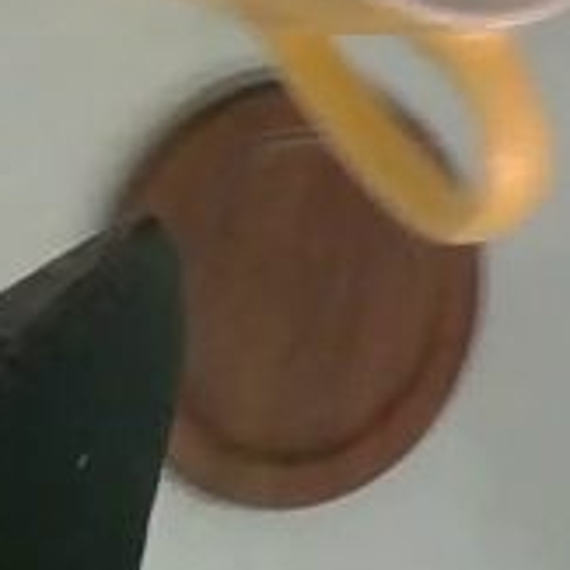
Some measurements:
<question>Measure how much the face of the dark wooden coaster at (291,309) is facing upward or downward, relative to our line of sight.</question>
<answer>Down by 8°</answer>
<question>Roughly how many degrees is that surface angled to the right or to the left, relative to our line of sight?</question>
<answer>Right by 28°</answer>
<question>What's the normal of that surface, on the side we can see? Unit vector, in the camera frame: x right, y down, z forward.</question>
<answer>(0.47, 0.11, -0.88)</answer>
